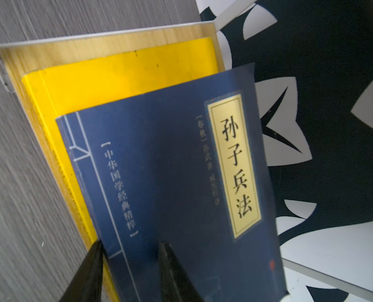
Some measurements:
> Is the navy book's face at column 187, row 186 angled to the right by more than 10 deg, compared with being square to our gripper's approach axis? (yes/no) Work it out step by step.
Normal (right, down, forward): x=0.64, y=0.01, z=-0.77
Fingers: x=-0.28, y=-0.44, z=0.85
Result: yes
